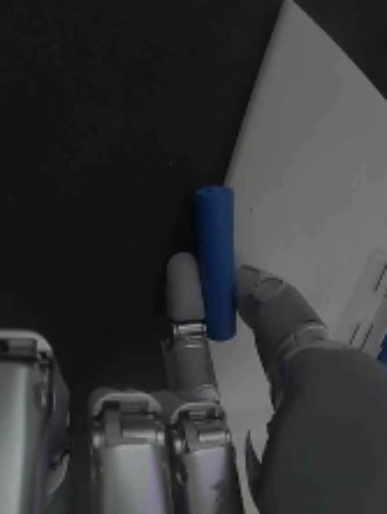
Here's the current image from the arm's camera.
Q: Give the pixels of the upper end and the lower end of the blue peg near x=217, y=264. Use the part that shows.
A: x=212, y=186 and x=223, y=341
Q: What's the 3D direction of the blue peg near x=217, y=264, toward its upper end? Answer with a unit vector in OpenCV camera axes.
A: (-0.12, -0.92, -0.37)
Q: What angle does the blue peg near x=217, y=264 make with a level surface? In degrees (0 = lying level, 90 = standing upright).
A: 4 deg
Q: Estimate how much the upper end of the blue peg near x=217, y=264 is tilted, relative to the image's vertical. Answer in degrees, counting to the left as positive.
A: 4
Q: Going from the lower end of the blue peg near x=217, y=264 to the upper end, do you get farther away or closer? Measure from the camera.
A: closer
